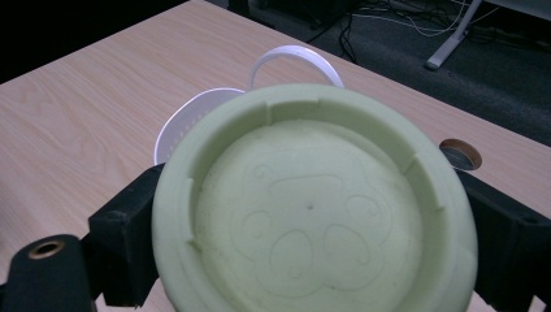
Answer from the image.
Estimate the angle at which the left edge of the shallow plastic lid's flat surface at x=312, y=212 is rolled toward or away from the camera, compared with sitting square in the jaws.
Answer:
0 degrees
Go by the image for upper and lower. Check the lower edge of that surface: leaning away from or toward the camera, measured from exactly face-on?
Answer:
toward the camera
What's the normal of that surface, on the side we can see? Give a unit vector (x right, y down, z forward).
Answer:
(0.01, -0.43, -0.90)
